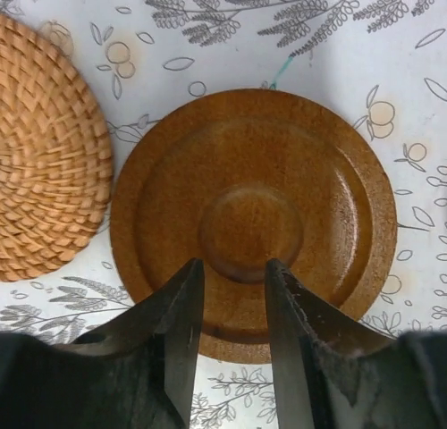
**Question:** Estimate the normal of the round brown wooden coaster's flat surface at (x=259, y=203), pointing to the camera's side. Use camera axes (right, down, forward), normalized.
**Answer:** (-0.12, 0.26, -0.96)

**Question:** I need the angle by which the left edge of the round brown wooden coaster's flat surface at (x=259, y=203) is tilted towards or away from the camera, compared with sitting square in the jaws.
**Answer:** away by 5 degrees

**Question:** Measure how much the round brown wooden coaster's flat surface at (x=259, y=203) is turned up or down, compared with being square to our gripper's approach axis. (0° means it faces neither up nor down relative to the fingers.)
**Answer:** up by 34 degrees

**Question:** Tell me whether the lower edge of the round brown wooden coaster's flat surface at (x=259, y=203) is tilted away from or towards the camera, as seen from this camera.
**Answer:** away

